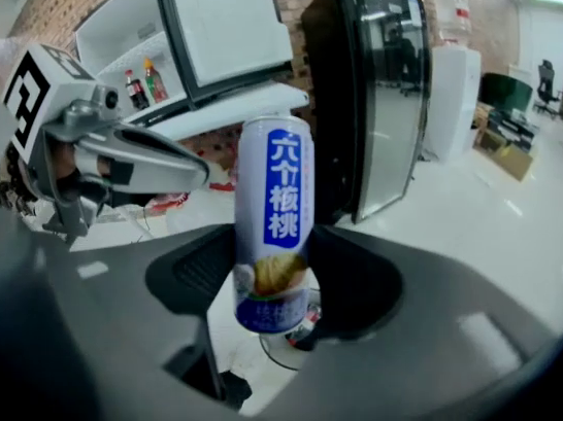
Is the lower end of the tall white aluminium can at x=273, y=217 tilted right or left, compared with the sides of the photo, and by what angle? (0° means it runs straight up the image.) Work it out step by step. Ends: lower x=260, y=332; upper x=282, y=116
Result: left by 6 degrees
